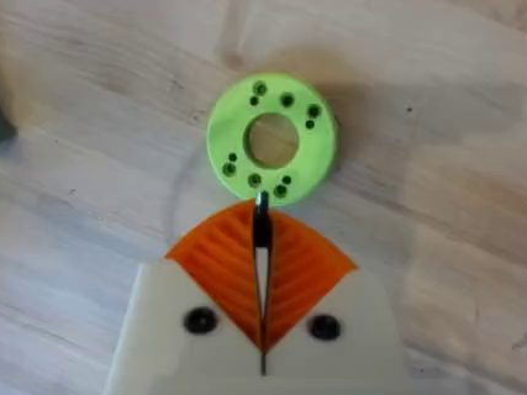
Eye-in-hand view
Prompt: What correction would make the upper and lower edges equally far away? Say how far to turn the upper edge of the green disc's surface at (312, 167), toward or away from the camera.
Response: Turn it 6 degrees away from the camera.

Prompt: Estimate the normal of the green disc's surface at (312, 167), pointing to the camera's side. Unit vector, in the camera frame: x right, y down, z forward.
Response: (-0.08, 0.17, -0.98)

